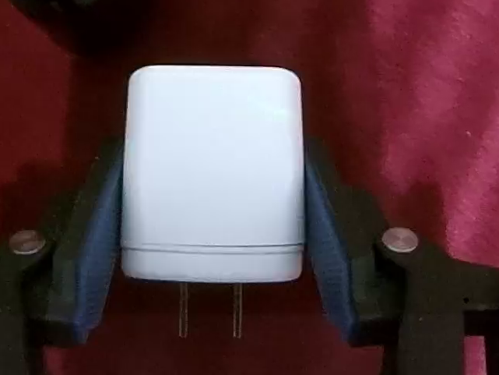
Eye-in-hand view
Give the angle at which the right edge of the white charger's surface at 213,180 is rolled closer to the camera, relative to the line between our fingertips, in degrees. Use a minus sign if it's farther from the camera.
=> -2
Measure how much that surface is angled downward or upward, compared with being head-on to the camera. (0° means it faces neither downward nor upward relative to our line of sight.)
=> Upward by 4°
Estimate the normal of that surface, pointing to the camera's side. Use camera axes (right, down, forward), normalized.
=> x=0.10, y=-0.05, z=-0.99
